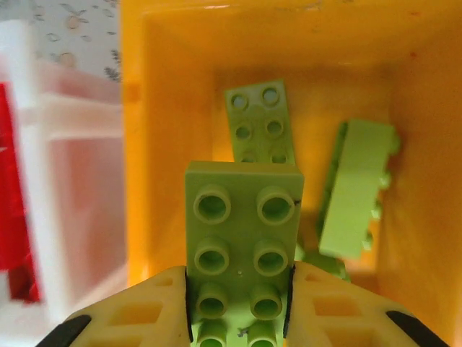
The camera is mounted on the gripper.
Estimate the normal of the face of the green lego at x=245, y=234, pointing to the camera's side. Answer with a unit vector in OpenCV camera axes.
x=-0.01, y=0.25, z=-0.97
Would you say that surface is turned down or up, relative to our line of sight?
down
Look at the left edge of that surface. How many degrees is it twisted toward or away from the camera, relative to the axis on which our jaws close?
0 deg
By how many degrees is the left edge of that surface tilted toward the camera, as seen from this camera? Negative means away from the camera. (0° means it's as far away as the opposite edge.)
2
